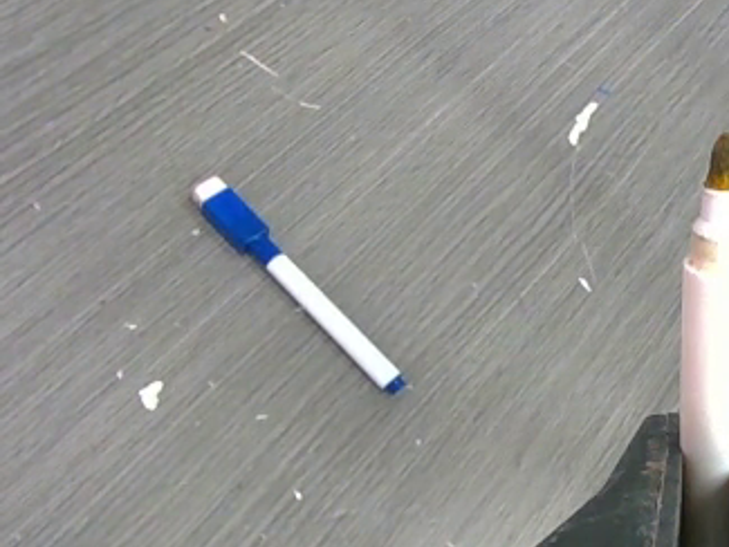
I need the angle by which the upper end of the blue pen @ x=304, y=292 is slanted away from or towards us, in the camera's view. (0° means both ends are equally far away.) away by 10°
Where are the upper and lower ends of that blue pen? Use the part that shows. x=199, y=185 and x=400, y=390
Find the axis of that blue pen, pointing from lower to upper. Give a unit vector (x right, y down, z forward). x=-0.66, y=-0.73, z=0.15
